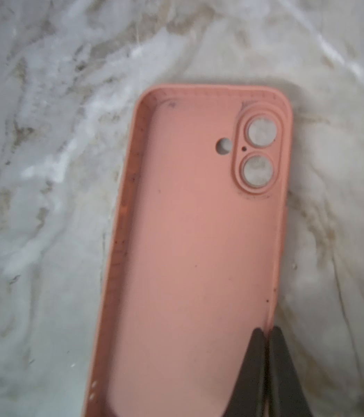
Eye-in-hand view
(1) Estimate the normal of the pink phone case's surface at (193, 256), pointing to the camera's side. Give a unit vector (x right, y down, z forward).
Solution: (-0.46, -0.12, -0.88)
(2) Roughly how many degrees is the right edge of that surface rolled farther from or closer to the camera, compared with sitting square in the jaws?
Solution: 8° closer.
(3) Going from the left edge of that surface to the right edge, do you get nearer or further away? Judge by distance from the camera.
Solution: Nearer.
